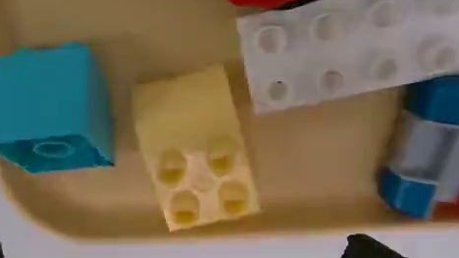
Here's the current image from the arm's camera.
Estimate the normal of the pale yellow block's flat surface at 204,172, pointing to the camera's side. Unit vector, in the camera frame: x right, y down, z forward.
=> x=0.03, y=0.42, z=-0.91
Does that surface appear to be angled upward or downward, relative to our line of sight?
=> down
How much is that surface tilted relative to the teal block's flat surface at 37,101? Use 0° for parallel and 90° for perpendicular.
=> 45 degrees
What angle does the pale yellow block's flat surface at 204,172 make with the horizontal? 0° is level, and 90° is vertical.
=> 2 degrees
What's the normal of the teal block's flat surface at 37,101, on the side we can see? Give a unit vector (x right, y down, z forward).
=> x=0.02, y=-0.35, z=-0.94
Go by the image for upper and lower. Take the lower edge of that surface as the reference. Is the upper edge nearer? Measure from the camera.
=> no
